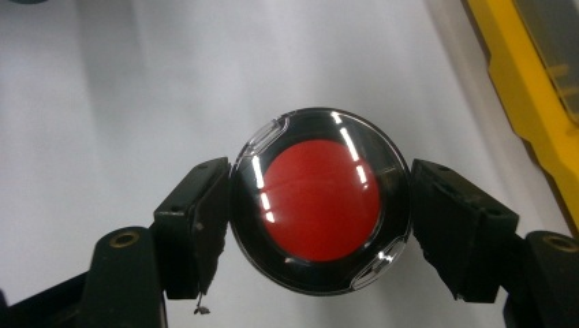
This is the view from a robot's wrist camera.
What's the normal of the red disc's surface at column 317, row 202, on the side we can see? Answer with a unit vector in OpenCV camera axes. (-0.04, -0.13, -0.99)
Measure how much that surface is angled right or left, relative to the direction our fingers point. left by 3 degrees
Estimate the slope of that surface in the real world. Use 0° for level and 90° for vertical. 5 degrees
